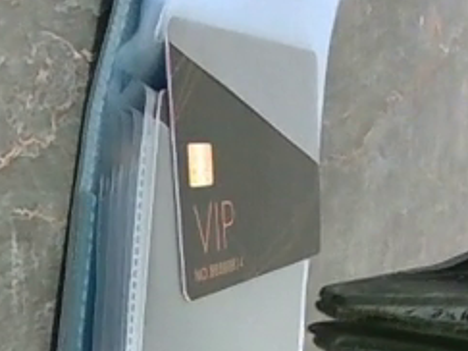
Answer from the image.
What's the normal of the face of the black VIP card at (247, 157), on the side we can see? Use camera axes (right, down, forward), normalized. [0.91, -0.05, -0.41]
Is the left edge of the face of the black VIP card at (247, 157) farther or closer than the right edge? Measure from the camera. Closer.
